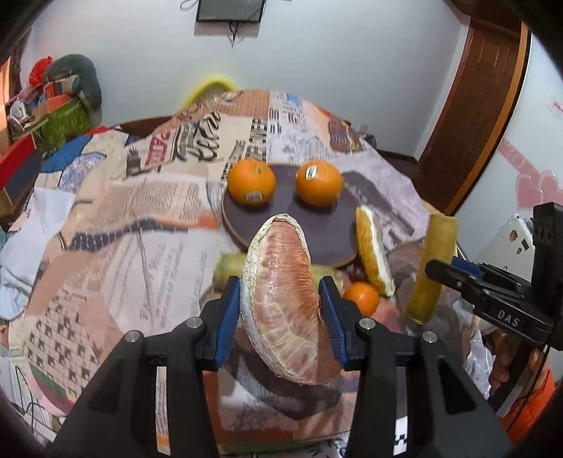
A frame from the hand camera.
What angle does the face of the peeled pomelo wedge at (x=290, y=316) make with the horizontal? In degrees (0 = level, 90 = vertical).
11 deg
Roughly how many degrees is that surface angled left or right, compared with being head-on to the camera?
11 deg right
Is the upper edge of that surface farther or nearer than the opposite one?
farther
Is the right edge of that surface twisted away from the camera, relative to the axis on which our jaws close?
yes
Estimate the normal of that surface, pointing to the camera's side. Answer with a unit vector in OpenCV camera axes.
(0.15, -0.54, -0.83)
